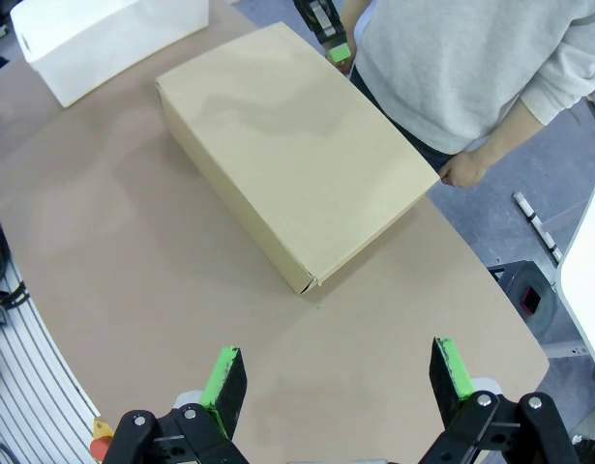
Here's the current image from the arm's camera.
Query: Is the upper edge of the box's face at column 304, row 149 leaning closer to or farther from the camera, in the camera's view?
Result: Farther from the camera
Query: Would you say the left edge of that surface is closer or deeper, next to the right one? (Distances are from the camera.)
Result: Closer
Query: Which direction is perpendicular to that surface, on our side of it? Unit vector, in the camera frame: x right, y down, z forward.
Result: x=0.12, y=-0.30, z=-0.95
